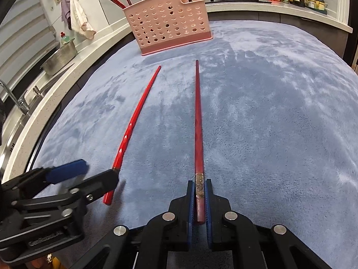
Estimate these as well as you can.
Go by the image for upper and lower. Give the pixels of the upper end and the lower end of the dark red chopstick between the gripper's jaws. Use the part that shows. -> (x=197, y=60) and (x=200, y=223)
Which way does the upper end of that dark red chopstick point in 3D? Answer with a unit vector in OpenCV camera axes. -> (0.06, -0.77, 0.63)
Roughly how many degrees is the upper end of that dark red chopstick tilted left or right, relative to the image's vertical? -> Left by 1°
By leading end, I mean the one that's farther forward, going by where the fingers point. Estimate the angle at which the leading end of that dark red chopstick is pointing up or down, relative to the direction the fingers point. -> Up by 40°
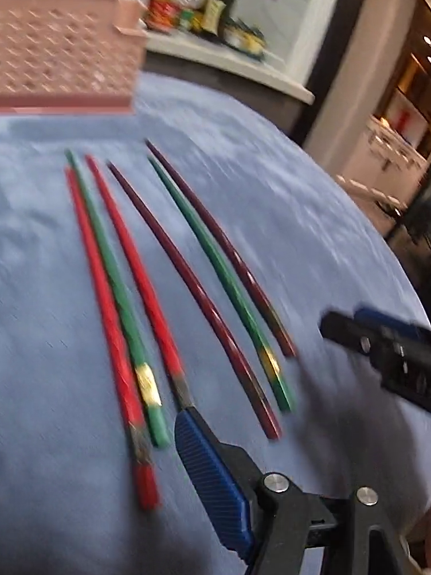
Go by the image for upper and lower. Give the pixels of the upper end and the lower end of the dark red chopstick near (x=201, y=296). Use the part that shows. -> (x=108, y=163) and (x=276, y=438)
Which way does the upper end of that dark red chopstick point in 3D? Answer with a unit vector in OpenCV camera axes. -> (-0.51, -0.76, 0.40)
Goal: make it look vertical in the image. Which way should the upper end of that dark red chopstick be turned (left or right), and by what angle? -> Turn it right by 31°
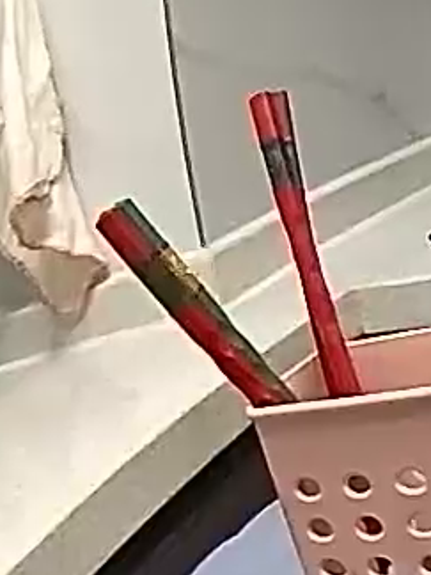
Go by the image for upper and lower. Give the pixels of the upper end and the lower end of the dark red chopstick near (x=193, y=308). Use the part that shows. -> (x=108, y=207) and (x=281, y=410)
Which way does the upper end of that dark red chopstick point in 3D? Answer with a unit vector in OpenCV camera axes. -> (-0.66, -0.74, -0.06)
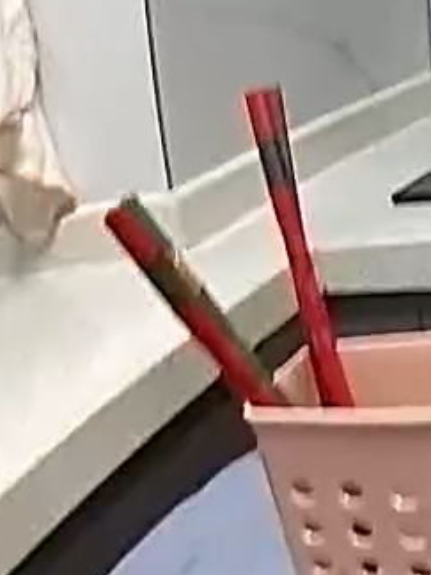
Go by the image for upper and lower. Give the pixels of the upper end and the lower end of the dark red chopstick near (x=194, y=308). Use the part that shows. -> (x=118, y=203) and (x=273, y=412)
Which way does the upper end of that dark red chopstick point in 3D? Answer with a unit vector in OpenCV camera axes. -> (-0.60, -0.78, -0.18)
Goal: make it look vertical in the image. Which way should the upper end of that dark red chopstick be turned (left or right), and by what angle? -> Turn it right by 37°
